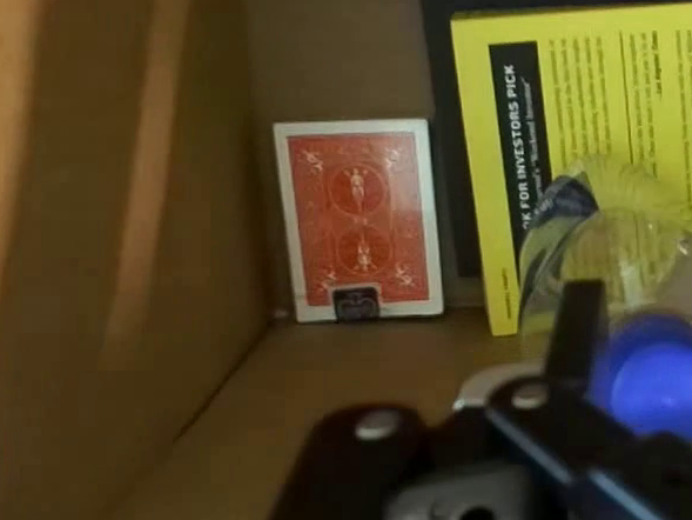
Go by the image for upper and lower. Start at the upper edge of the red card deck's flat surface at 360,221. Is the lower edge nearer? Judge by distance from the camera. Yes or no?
no
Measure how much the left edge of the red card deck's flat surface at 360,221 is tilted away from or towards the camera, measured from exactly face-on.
away from the camera by 12 deg
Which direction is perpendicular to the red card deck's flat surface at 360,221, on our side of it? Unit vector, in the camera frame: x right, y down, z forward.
(-0.22, 0.25, -0.94)
